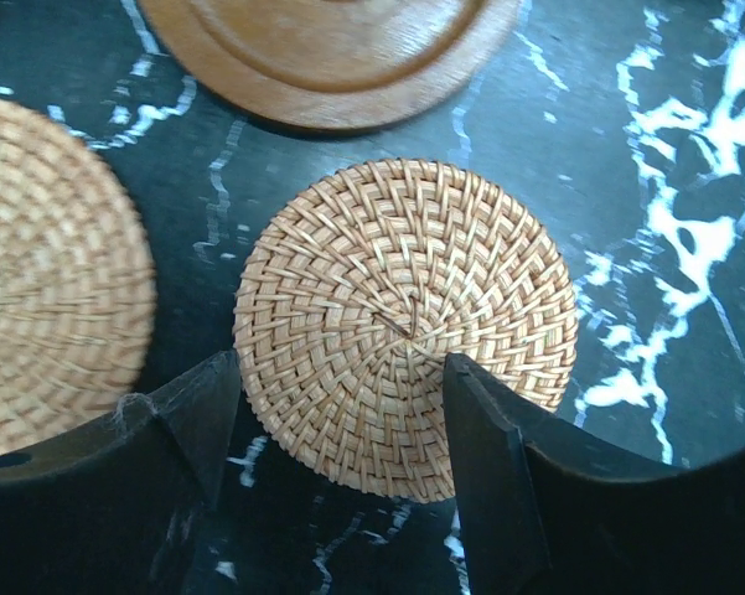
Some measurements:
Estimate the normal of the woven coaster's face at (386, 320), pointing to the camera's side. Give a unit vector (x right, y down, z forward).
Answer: (0.04, 0.10, -0.99)
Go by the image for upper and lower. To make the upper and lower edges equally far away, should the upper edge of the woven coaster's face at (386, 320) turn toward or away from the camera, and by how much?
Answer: Turn it away from the camera by 8 degrees
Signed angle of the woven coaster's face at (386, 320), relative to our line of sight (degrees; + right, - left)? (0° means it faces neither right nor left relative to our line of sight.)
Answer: 4
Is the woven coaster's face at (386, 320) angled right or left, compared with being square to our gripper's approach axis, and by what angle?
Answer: Right by 1 degree
